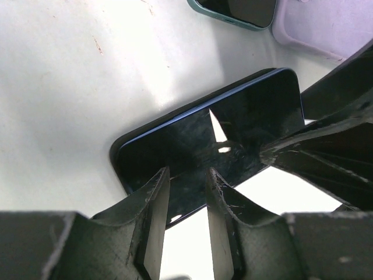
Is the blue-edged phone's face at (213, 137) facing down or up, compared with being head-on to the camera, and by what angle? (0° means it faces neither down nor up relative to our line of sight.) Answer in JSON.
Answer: {"direction": "down", "degrees": 14}
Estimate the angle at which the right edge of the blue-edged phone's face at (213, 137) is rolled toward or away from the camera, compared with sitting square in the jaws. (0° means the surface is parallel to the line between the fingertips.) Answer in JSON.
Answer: {"direction": "away", "degrees": 22}
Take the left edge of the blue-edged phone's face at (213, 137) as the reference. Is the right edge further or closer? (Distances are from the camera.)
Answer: Further.
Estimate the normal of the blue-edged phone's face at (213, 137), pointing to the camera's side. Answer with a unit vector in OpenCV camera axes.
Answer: x=0.37, y=0.22, z=-0.90
